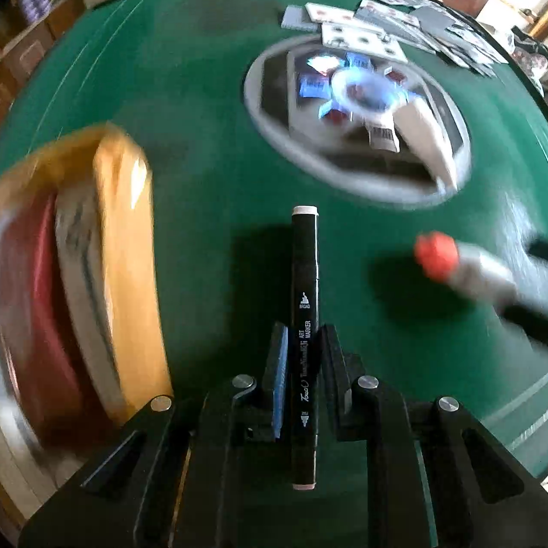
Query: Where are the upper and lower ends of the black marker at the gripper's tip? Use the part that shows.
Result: (304, 205) and (303, 489)
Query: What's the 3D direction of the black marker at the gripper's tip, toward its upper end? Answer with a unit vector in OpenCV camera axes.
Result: x=0.03, y=-0.98, z=0.19
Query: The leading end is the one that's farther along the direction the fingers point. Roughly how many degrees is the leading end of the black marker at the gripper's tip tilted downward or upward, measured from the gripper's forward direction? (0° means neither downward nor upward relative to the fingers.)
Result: 63 deg upward.
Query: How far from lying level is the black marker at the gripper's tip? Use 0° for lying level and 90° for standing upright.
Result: 1 deg.
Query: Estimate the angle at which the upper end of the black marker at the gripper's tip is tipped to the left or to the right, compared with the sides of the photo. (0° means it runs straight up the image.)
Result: 0 deg.
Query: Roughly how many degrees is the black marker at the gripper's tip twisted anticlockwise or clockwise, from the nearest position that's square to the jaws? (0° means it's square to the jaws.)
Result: 0 deg.
